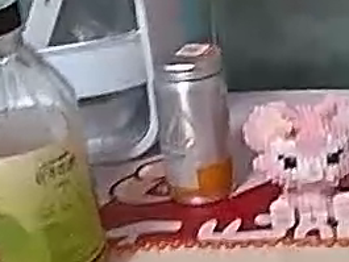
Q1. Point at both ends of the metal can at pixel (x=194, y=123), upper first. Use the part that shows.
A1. (x=187, y=43) and (x=201, y=203)

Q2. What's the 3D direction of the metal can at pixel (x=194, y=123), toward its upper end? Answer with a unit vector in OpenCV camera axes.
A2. x=-0.11, y=-0.92, z=-0.37

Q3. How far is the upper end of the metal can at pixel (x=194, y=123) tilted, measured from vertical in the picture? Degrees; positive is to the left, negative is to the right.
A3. 5

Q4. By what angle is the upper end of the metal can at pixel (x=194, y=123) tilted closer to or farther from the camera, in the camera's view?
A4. closer by 22 degrees

